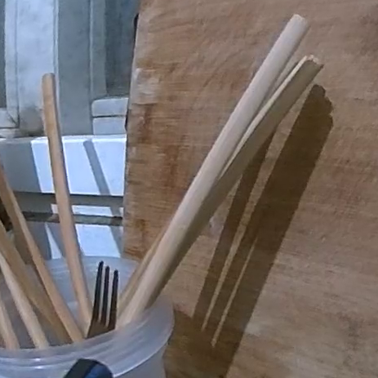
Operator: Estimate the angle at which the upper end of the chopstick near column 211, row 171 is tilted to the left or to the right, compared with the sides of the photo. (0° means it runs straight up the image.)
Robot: Right by 30°
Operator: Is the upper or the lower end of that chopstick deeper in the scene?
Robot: Lower
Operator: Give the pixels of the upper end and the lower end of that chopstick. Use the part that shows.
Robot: column 305, row 19 and column 126, row 329
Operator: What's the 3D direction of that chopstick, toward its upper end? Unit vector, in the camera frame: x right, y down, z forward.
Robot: (0.48, -0.85, -0.21)
